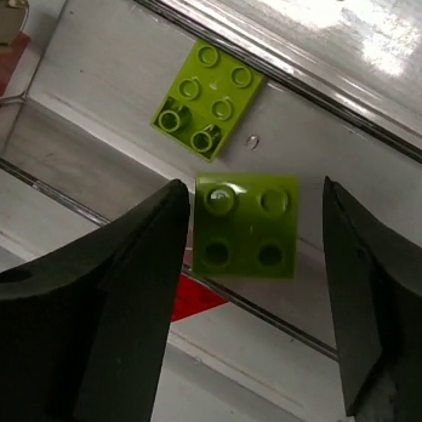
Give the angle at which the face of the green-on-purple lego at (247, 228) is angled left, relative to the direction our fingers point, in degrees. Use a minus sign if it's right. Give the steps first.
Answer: Normal (right, down, forward): x=-0.12, y=0.31, z=-0.94
Fingers: x=0.08, y=-0.86, z=0.50
Result: -1
